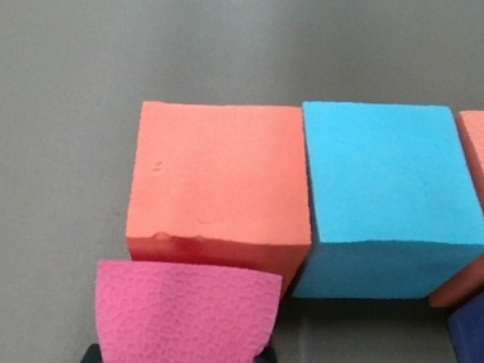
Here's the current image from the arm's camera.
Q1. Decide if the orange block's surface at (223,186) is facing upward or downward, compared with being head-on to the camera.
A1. Up

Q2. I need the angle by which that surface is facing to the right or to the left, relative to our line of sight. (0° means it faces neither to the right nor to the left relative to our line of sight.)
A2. 4° right

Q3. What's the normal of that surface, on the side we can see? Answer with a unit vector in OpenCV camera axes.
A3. (0.09, -0.54, -0.84)

